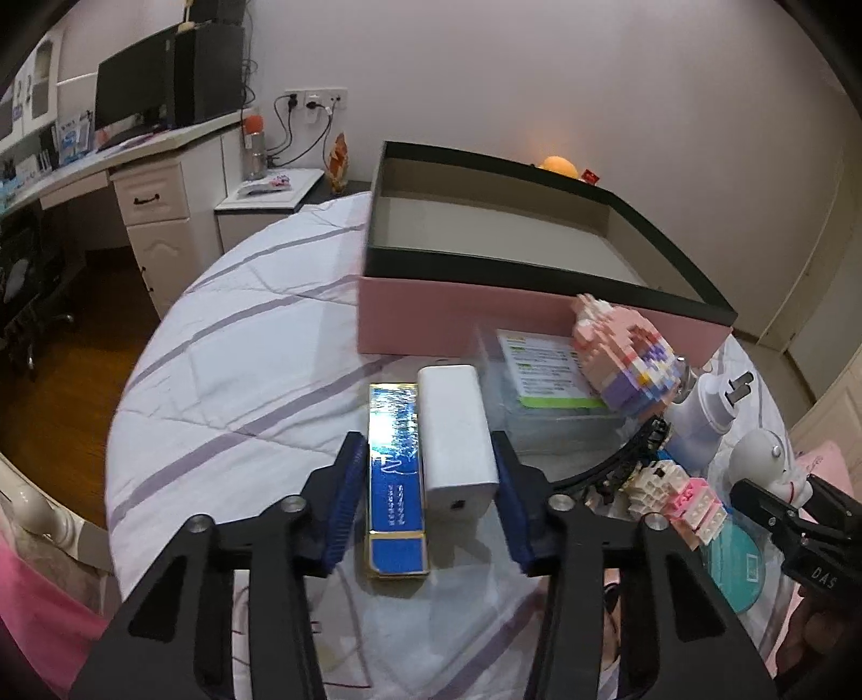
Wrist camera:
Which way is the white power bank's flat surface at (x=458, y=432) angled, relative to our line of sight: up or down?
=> Up.
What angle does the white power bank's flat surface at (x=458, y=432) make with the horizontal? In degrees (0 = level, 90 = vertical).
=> 11°.
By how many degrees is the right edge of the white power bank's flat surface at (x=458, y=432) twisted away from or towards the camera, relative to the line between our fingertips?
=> Towards by 3°.
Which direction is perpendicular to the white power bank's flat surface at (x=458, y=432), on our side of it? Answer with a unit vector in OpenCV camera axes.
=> (-0.02, -0.72, -0.70)
